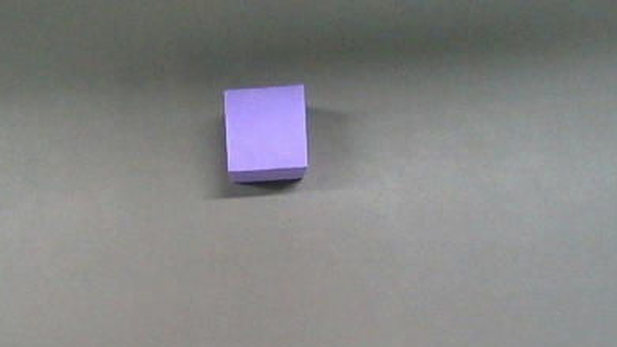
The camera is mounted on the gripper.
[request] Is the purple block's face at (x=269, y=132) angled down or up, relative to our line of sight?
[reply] up
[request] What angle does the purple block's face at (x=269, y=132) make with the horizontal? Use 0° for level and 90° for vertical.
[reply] 3 degrees
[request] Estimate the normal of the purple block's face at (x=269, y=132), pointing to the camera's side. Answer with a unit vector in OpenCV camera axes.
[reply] x=0.02, y=-0.15, z=-0.99
